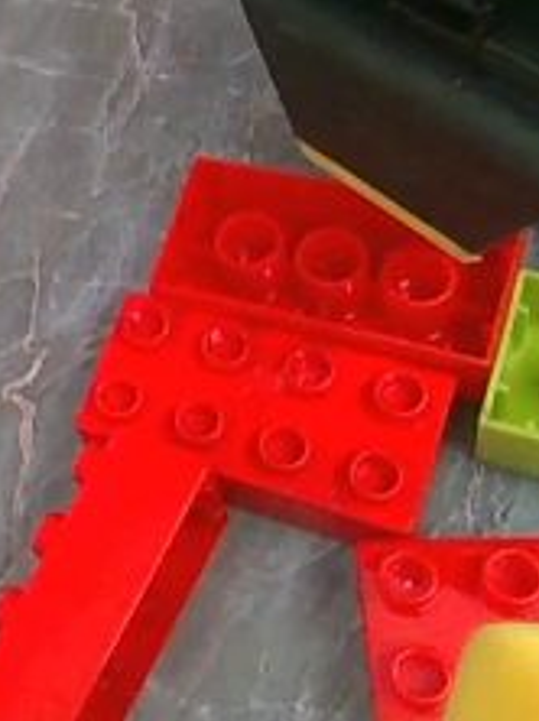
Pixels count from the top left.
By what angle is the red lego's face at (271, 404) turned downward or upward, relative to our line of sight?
up by 21°
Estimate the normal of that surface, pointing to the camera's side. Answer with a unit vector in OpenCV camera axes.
[-0.05, -0.38, -0.92]
